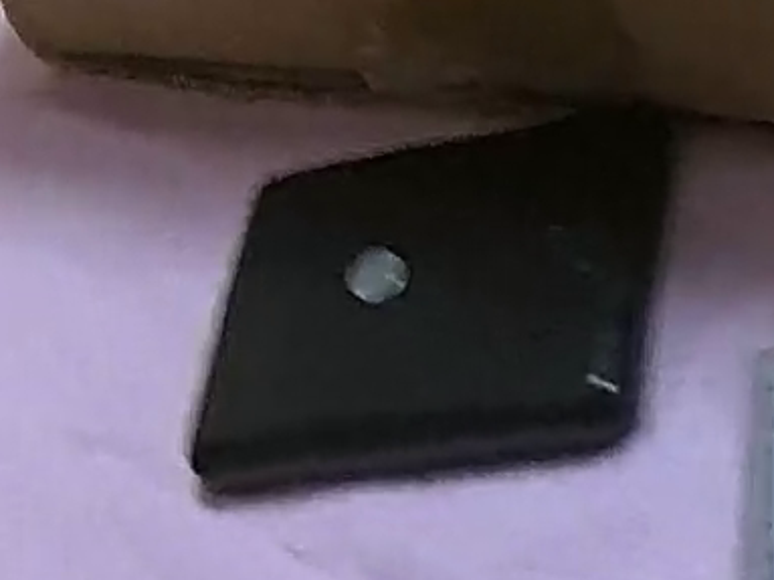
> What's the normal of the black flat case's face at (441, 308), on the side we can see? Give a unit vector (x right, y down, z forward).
[-0.42, -0.60, -0.68]
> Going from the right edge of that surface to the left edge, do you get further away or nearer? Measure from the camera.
further away
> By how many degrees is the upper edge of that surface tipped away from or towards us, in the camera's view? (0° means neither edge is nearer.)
40° away
